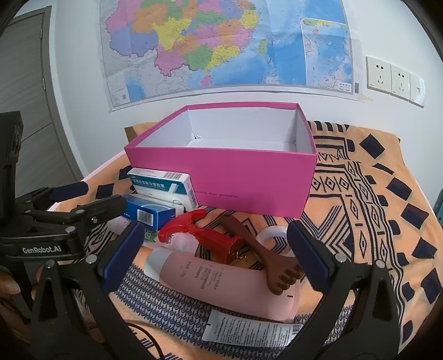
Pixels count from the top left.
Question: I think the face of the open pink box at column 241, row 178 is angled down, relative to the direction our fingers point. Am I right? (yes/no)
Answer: yes

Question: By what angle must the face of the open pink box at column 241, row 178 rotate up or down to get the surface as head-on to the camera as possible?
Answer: turn it 38 deg up

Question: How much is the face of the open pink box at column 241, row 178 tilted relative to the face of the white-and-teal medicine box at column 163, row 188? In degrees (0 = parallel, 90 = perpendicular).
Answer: 1 deg

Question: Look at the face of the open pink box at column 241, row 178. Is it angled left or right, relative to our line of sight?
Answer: left

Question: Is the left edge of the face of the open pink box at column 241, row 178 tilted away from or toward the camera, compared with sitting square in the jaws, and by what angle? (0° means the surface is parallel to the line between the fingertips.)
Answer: 19 deg away

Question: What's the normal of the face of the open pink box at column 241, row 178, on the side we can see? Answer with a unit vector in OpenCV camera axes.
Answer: (-0.30, 0.61, -0.73)

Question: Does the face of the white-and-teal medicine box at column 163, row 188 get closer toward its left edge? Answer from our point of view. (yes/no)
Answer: no

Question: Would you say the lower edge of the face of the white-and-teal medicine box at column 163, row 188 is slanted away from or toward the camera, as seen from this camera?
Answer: away

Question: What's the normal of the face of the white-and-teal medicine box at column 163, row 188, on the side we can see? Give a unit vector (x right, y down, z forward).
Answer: (-0.32, 0.60, -0.73)

